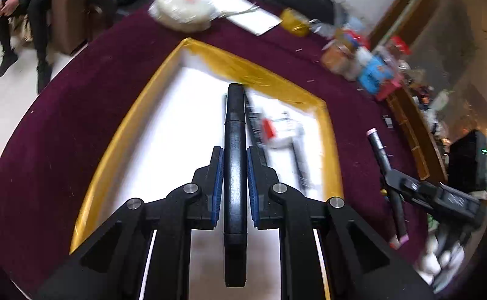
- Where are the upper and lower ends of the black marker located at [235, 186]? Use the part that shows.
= [234, 83] and [236, 287]
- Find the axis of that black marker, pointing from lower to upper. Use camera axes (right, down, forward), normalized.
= x=-0.03, y=-0.91, z=0.40
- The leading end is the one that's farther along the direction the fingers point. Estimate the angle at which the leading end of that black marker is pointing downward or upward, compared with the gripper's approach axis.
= Up by 37 deg
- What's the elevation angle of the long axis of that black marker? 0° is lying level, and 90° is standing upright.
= 3 deg
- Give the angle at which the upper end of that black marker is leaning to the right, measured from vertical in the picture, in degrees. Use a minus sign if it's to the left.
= 0
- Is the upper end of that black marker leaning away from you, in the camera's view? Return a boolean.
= True
